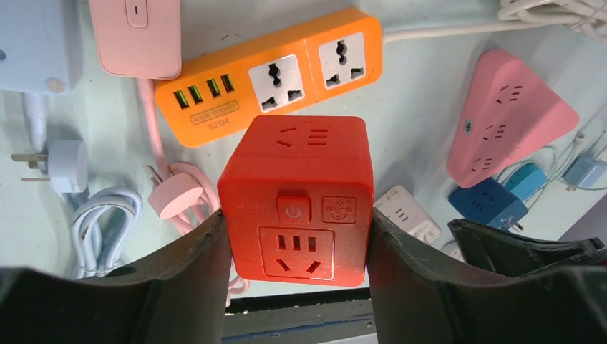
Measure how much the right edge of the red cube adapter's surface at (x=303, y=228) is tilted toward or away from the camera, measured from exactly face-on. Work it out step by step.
Normal (right, down, forward): [-0.09, 0.52, -0.85]
Result: 7° toward the camera.
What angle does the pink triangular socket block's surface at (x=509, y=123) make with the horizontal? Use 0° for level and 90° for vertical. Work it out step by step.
Normal (right, down, forward): [0.11, 0.61, -0.78]
Up: [0.31, 0.57, -0.76]
Result: 12°.
